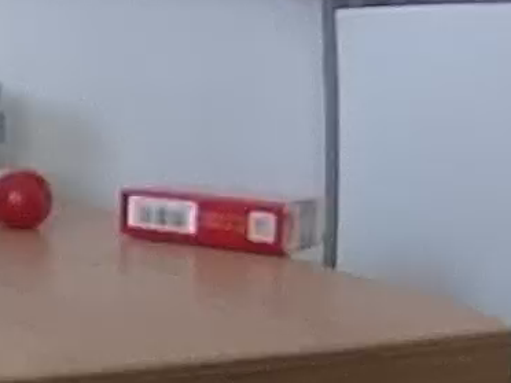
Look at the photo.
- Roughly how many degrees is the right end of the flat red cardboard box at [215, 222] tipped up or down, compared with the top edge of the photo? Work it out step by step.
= Ends: right [313, 235]; left [117, 209]
Result: 7° down
